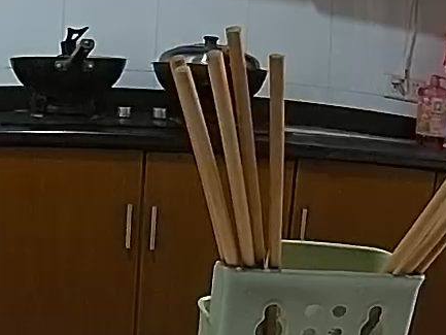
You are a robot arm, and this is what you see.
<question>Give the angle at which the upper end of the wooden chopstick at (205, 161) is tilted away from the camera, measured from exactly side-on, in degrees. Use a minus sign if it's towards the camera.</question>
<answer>-33</answer>
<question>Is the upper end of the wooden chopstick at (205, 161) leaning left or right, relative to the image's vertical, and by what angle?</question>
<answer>15° left</answer>
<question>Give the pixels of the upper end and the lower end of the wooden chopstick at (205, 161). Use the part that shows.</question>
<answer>(176, 56) and (232, 266)</answer>
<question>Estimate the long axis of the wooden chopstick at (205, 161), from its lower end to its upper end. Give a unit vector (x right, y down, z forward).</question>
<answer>(-0.19, -0.82, -0.54)</answer>
